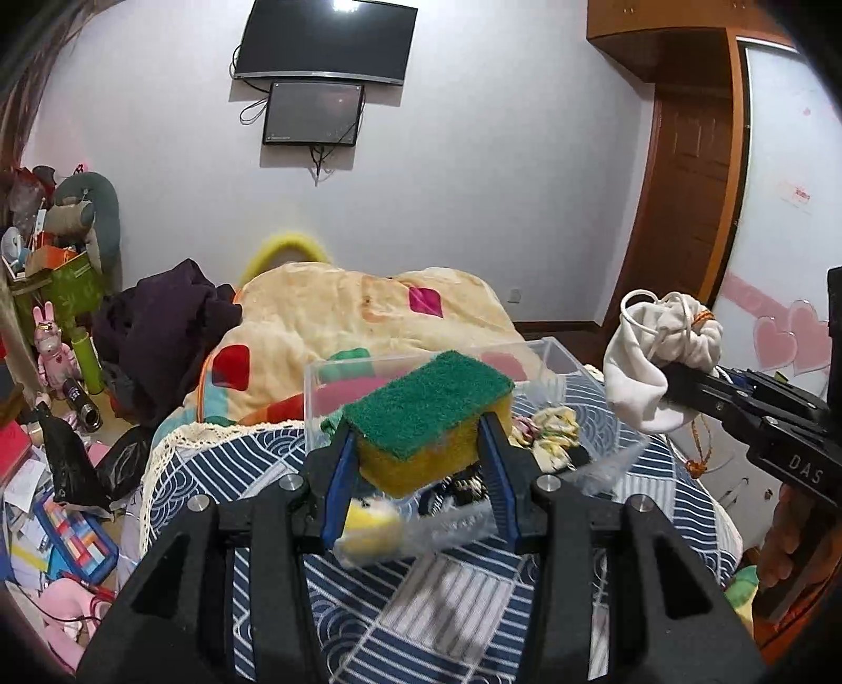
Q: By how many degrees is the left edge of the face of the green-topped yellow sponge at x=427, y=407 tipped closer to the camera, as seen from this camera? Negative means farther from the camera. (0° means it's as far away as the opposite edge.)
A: 2
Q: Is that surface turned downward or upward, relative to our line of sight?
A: Up.
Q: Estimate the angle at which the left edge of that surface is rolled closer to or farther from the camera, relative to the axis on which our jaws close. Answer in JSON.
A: {"direction": "none", "degrees": 0}
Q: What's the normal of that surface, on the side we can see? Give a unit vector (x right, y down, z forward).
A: x=0.01, y=-0.82, z=-0.57
